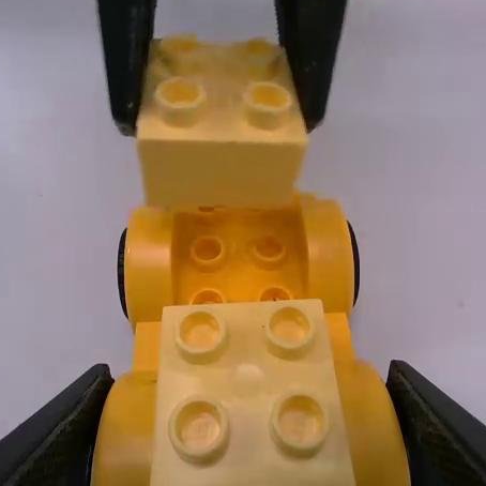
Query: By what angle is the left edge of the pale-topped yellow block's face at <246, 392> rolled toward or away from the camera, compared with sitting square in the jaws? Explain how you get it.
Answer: Normal (right, down, forward): (-0.02, -0.61, -0.80)
Line between the fingertips: (1.00, -0.01, -0.03)
Result: 0°
